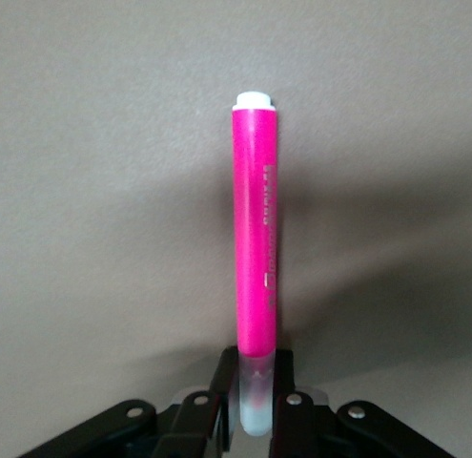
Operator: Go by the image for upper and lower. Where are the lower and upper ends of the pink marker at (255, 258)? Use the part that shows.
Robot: (258, 435) and (252, 92)
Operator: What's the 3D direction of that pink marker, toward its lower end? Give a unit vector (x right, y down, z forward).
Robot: (0.03, 0.97, 0.23)
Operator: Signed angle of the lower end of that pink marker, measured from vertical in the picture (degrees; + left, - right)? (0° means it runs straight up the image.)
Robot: -1
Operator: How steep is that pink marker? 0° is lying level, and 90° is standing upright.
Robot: 1°
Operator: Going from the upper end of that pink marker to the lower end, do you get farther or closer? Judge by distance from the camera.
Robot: Farther
